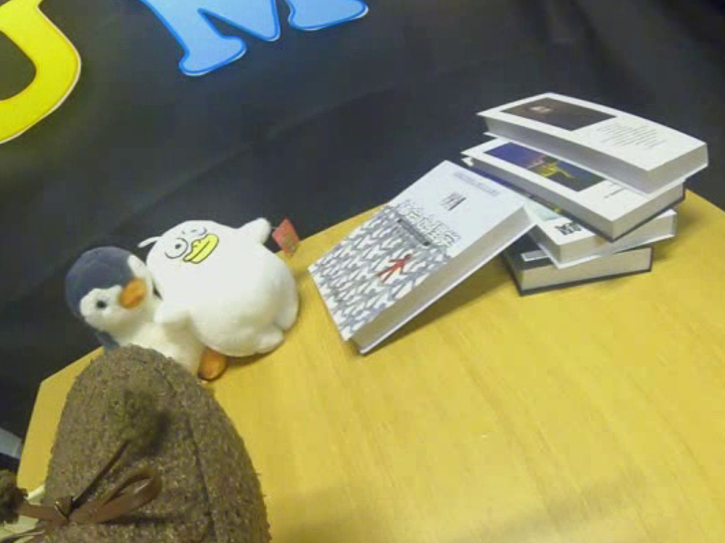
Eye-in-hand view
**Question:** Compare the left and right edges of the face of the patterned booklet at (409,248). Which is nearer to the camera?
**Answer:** The right edge

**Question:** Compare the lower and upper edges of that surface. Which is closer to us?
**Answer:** The lower edge

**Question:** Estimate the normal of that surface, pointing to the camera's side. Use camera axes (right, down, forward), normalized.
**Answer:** [-0.58, -0.60, -0.55]

